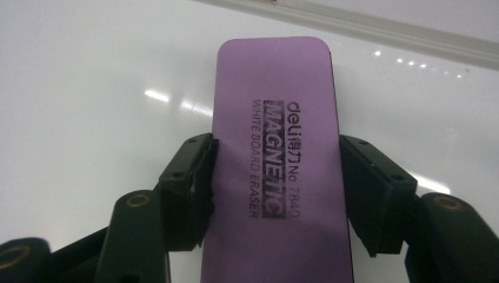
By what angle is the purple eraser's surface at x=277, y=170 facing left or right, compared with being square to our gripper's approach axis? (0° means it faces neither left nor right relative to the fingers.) left by 6°
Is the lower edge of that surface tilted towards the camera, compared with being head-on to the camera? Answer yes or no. yes
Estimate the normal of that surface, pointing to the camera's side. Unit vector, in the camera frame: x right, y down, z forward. (-0.07, -0.30, -0.95)
